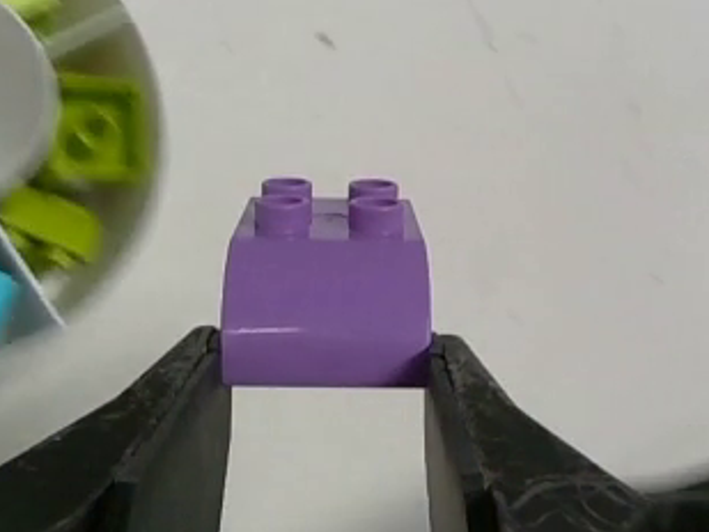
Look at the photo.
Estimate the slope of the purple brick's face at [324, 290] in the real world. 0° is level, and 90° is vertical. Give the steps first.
Normal (right, down, forward): [0.06, -0.67, -0.74]
Up: [0.55, -0.12, -0.82]
Result: 44°
